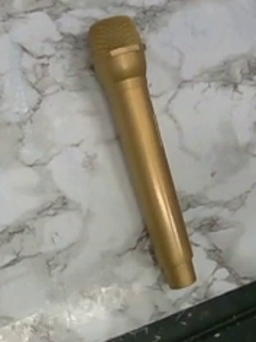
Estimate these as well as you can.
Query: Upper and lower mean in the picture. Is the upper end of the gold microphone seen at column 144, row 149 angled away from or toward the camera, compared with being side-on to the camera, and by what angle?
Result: toward by 6 deg
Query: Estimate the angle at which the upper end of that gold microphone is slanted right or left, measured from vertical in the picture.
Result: left by 14 deg
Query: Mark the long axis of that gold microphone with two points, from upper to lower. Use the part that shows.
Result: column 110, row 17 and column 180, row 288
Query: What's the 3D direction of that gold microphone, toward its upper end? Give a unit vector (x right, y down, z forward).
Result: (-0.25, -0.96, -0.13)
